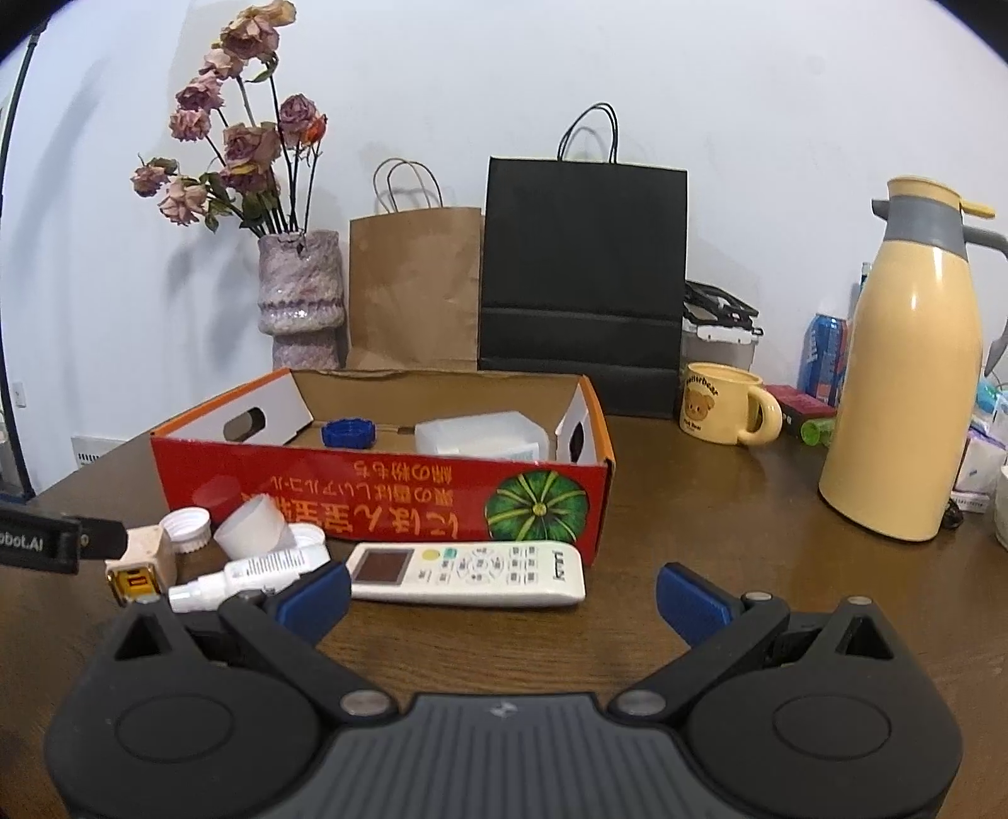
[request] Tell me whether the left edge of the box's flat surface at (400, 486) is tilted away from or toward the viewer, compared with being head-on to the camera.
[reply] away
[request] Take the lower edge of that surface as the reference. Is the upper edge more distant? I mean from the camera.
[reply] no
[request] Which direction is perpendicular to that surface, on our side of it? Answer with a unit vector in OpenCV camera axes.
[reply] [-0.09, 0.32, -0.94]
